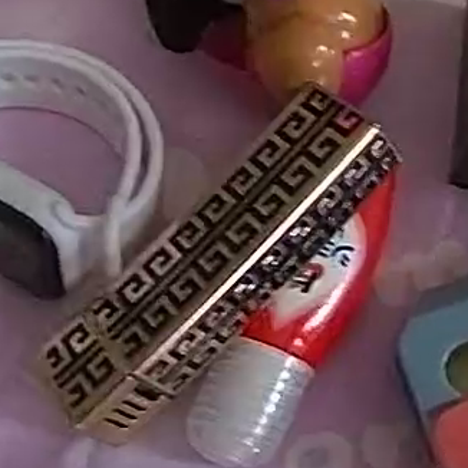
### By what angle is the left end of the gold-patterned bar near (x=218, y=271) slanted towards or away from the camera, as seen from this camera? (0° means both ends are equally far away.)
Away from the camera by 3 degrees

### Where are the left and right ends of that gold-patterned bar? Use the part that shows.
(x=64, y=417) and (x=365, y=116)

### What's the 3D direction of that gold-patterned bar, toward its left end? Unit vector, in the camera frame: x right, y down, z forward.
[-0.69, 0.72, 0.01]

